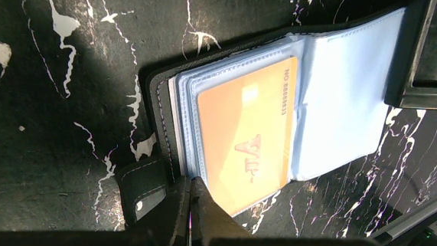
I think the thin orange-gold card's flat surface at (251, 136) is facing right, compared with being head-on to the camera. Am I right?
yes
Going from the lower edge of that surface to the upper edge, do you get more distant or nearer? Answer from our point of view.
nearer
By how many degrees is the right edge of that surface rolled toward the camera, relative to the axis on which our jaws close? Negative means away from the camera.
-28
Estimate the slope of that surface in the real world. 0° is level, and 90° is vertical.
2 deg
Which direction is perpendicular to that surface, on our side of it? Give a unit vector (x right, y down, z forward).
x=0.53, y=0.41, z=-0.75
